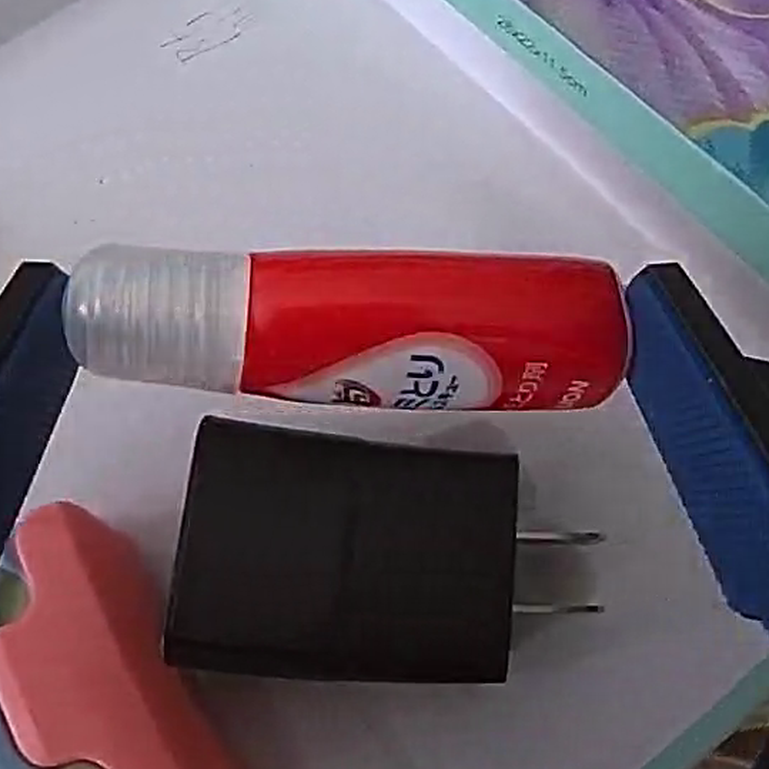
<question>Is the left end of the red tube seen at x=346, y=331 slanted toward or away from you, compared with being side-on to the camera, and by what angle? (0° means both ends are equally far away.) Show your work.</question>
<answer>Ends: left x=63, y=310; right x=630, y=331
Axis, right to left (right, down, forward): x=-1.00, y=-0.03, z=-0.08
Result: toward by 2°</answer>
